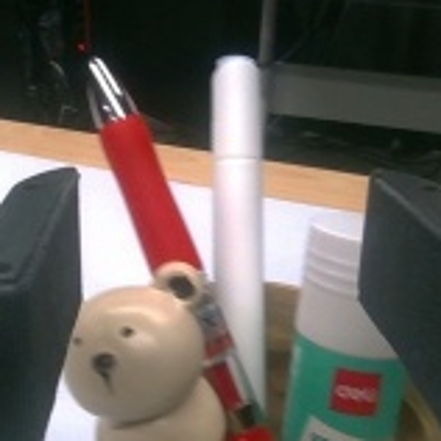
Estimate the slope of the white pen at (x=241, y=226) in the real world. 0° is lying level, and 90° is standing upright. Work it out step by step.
Ends: upper (x=234, y=56); lower (x=247, y=403)
Axis, lower to upper (right, down, forward): [-0.03, -0.98, 0.18]
Up: [0.06, -0.87, -0.49]
Result: 50°

